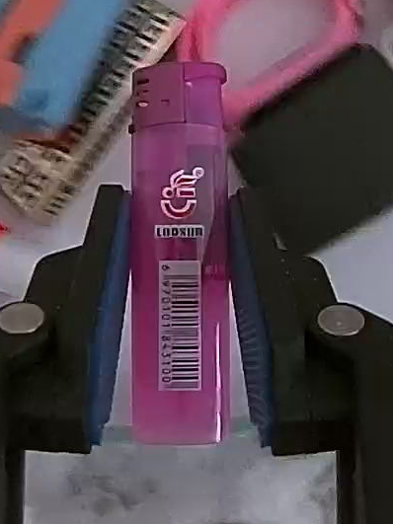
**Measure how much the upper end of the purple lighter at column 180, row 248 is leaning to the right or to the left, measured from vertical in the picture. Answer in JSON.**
{"direction": "left", "degrees": 3}

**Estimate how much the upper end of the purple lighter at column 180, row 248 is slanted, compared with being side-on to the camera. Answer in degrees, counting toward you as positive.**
-2

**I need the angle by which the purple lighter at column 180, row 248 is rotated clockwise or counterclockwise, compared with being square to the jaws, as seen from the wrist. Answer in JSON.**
{"direction": "CCW", "degrees": 3}

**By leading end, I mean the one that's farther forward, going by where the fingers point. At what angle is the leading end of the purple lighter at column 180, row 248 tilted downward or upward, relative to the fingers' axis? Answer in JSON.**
{"direction": "up", "degrees": 55}

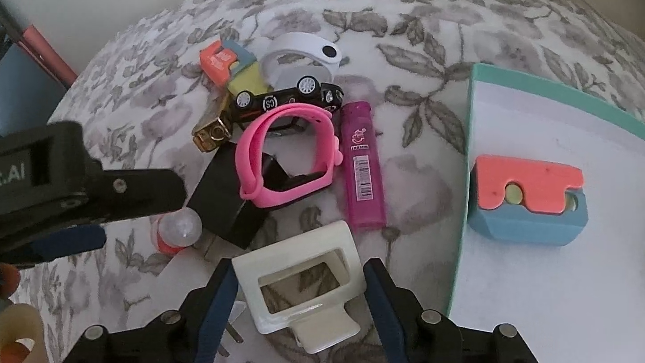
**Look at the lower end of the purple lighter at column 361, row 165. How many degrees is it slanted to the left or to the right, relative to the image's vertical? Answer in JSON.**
{"direction": "right", "degrees": 5}

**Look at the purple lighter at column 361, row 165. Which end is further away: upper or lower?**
upper

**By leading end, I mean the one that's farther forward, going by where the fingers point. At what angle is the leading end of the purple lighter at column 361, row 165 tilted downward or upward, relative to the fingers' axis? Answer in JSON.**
{"direction": "up", "degrees": 50}

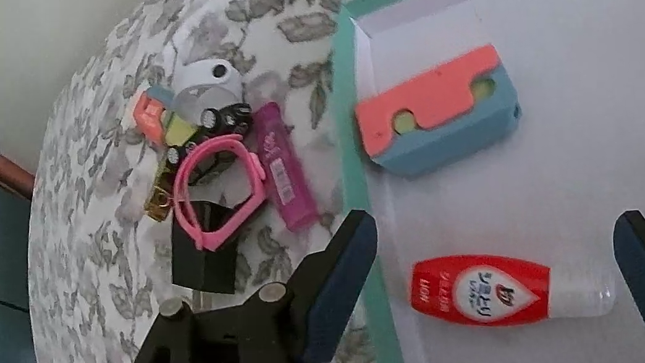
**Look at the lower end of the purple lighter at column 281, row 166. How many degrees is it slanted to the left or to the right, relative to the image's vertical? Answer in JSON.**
{"direction": "right", "degrees": 18}

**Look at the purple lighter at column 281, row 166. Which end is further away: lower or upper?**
upper

